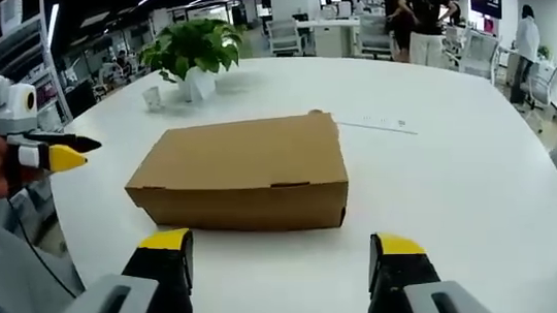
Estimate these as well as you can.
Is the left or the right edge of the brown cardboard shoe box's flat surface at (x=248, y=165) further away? the left edge
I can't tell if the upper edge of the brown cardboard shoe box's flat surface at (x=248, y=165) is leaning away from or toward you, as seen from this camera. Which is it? away
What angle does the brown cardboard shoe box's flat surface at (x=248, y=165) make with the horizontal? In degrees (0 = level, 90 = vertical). 0 degrees
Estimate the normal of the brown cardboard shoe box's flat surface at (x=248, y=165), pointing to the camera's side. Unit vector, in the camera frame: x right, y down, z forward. x=-0.15, y=-0.78, z=-0.61
